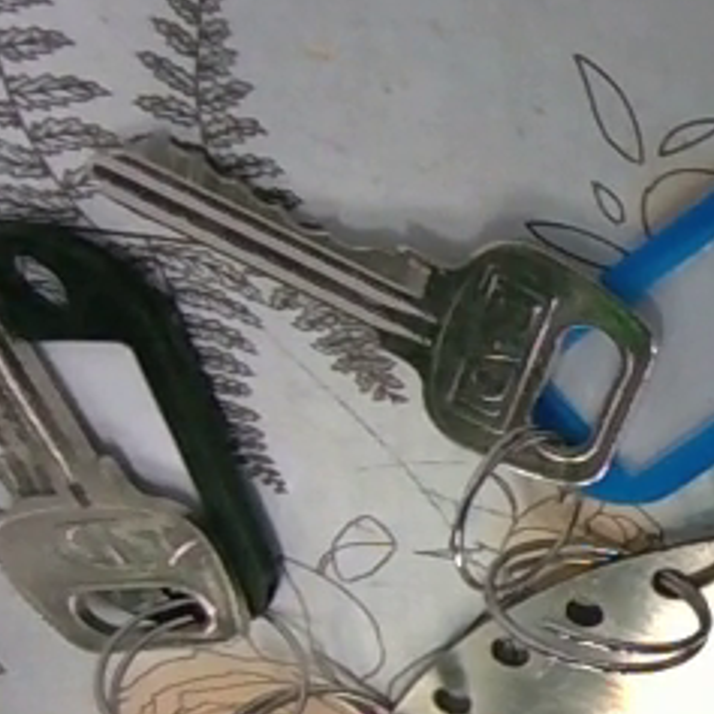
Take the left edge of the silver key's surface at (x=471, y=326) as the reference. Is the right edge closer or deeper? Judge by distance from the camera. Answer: Closer.
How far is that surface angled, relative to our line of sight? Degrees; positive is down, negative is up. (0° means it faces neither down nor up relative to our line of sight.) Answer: 24
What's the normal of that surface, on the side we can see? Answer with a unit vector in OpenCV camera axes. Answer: x=-0.50, y=0.38, z=-0.78
